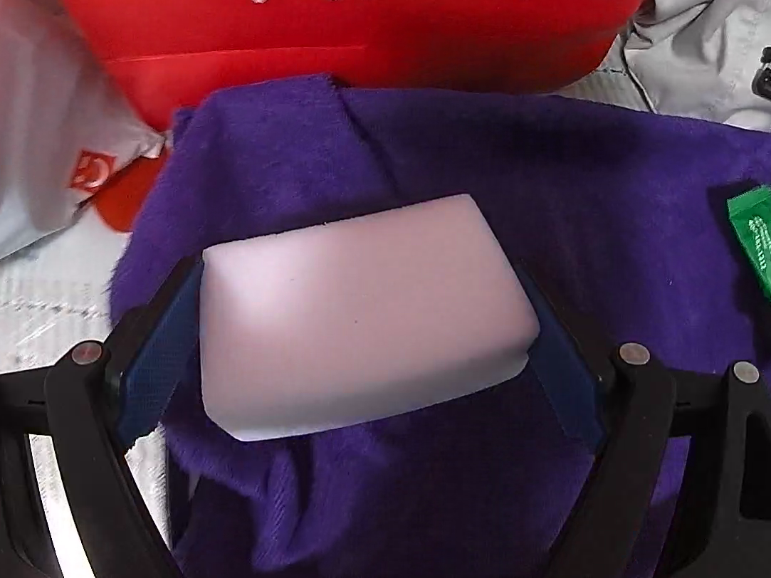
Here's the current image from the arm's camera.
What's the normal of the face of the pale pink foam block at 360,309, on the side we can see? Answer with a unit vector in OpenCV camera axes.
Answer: [-0.02, -0.46, -0.89]
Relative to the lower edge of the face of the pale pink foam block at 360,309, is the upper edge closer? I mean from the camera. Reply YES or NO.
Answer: NO
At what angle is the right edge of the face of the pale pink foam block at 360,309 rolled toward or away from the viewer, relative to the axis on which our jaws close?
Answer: 5° toward
